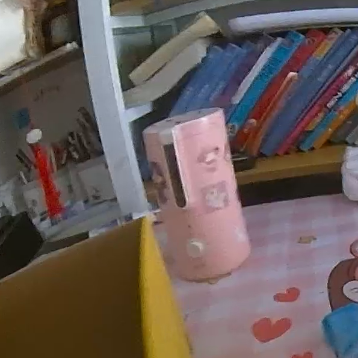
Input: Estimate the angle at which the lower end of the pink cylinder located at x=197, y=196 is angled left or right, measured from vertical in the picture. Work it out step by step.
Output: Ends: lower x=216, y=277; upper x=183, y=114
Result: 12 deg right
